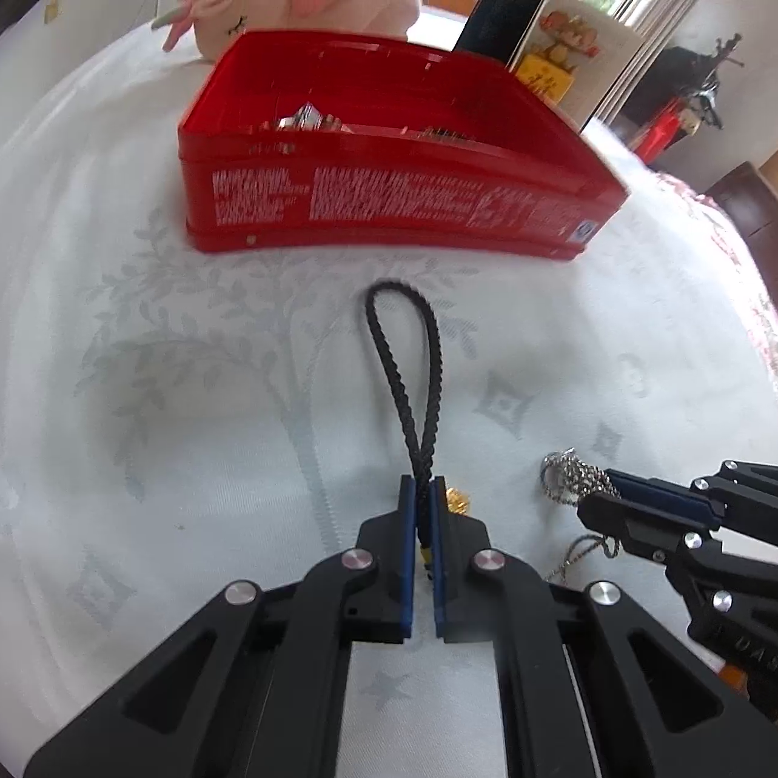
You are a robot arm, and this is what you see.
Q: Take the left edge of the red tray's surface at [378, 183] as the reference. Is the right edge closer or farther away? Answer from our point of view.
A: Farther away
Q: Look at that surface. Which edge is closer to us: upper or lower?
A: Upper
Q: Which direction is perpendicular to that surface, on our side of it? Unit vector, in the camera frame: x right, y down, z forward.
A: x=0.22, y=0.90, z=-0.38
